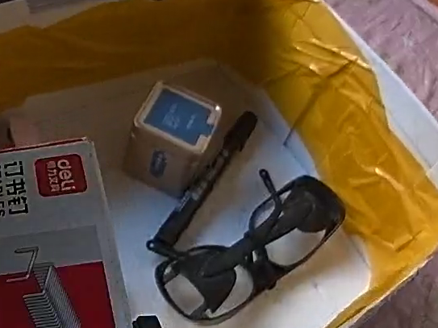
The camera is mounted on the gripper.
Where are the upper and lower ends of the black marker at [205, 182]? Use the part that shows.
[253, 112] and [156, 250]

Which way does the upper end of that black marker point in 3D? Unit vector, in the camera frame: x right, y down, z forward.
(0.45, -0.63, 0.63)

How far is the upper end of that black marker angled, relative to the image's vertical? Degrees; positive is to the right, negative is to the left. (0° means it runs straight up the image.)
35

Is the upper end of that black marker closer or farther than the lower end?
Farther.

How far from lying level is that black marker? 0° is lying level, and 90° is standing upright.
1 degree.

